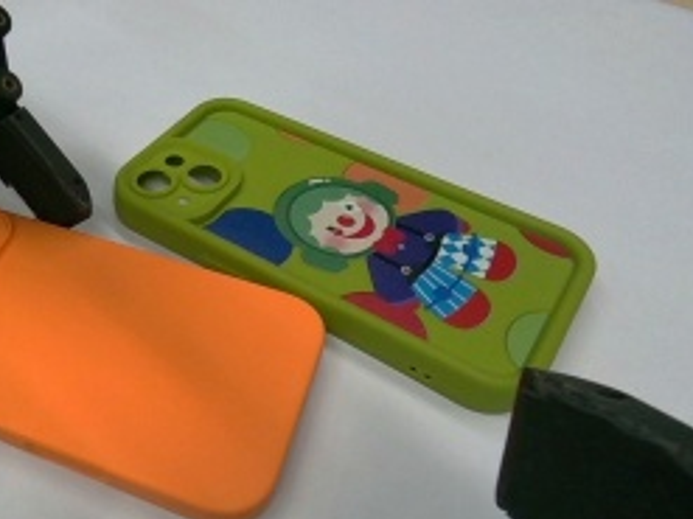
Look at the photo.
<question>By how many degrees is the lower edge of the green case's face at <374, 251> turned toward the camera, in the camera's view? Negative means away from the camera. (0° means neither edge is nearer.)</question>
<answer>45</answer>
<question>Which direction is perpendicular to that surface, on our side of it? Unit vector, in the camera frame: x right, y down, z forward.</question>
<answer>x=0.21, y=-0.68, z=-0.70</answer>
